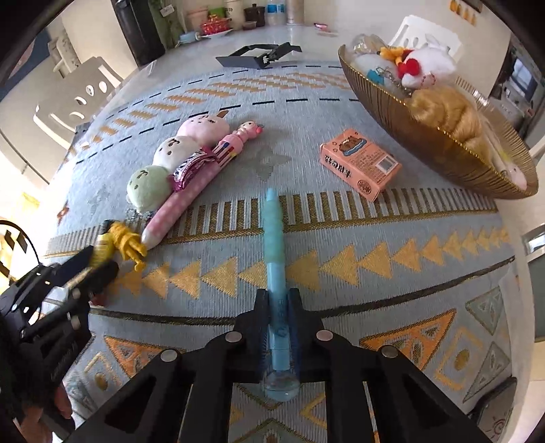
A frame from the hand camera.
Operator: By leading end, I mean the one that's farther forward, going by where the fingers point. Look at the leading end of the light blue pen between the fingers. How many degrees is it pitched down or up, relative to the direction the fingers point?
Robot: 54° up
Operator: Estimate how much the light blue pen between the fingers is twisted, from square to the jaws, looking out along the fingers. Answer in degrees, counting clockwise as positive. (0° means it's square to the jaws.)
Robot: -5
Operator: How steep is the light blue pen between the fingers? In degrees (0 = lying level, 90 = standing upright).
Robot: 1°
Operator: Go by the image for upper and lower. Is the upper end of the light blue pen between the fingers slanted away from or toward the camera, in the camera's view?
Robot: away
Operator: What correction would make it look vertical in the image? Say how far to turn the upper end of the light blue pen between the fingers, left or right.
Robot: turn it 4° right
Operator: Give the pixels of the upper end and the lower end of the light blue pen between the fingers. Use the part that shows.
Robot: (270, 188) and (284, 401)
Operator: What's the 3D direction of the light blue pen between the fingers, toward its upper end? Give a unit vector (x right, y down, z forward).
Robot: (-0.06, -0.89, 0.45)
